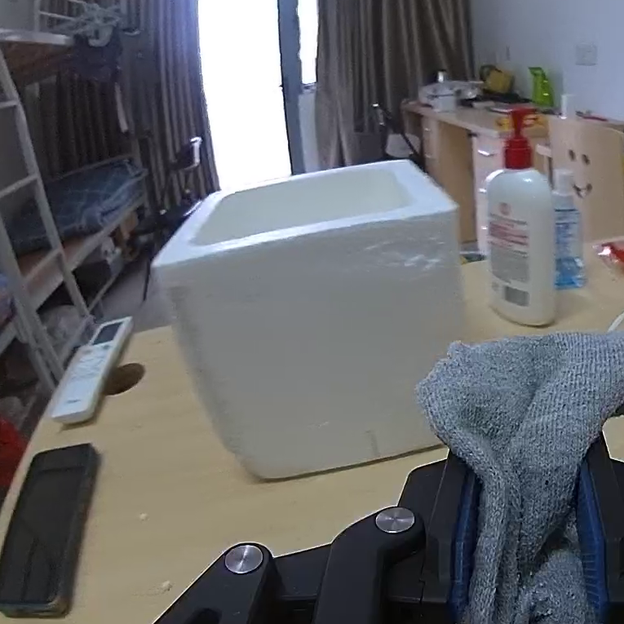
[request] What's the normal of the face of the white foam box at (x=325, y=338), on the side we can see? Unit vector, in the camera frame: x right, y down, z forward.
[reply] (0.01, 0.44, -0.90)
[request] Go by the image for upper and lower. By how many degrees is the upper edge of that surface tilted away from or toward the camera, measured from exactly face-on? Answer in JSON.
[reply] {"direction": "toward", "degrees": 29}
